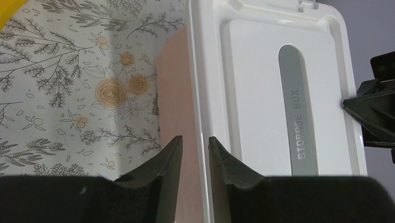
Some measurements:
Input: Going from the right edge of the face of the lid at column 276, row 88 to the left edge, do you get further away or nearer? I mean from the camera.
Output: Nearer
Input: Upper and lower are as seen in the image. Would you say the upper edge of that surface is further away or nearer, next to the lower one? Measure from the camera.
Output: Further away
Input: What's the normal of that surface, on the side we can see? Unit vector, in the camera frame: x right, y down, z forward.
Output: (0.38, -0.13, -0.92)
